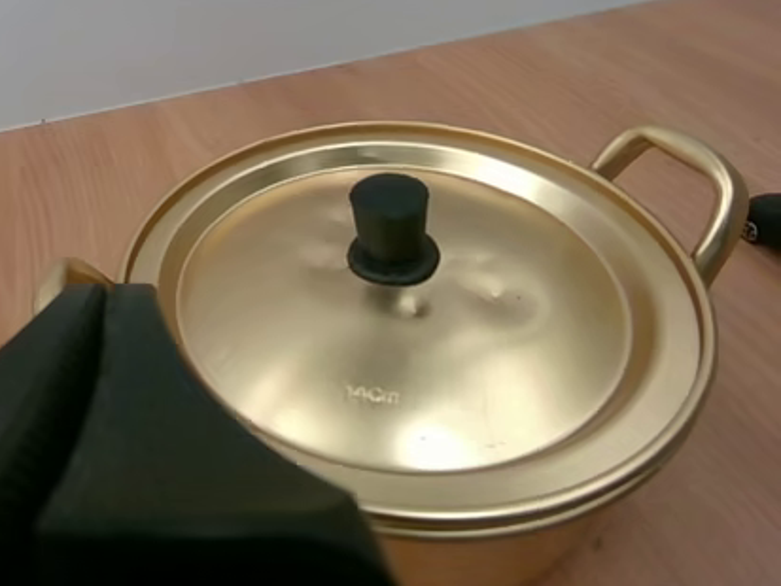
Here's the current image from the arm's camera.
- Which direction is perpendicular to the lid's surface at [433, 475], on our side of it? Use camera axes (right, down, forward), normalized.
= (0.03, -0.74, -0.67)
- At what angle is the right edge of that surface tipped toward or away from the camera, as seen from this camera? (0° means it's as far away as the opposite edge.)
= 6 degrees away
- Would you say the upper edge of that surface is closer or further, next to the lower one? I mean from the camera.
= further
